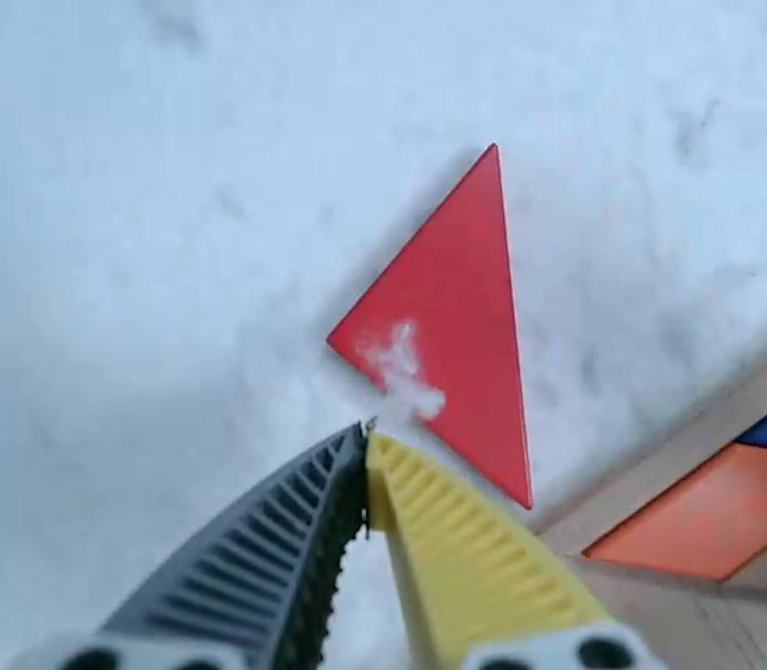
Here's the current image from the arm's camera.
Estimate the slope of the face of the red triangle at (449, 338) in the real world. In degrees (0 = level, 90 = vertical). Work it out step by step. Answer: Normal (right, down, forward): [-0.02, -0.05, -1.00]
Up: [-0.01, -0.05, -1.00]
Result: 1 deg
